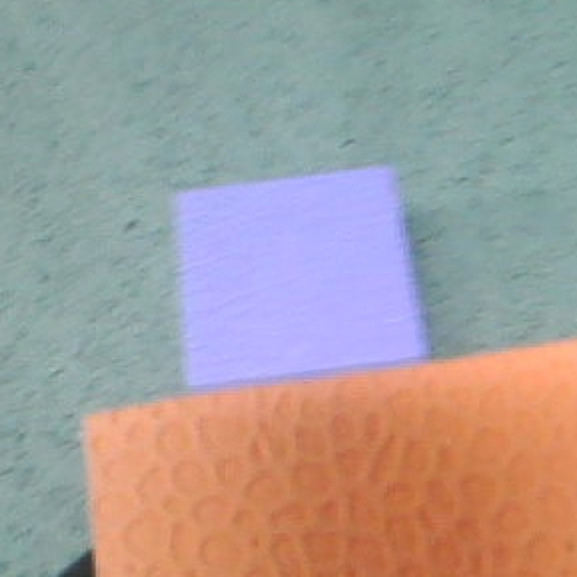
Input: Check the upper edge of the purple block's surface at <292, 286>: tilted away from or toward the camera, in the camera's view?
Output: Away from the camera
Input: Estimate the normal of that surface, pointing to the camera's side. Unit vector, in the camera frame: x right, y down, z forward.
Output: (-0.14, -0.51, -0.85)
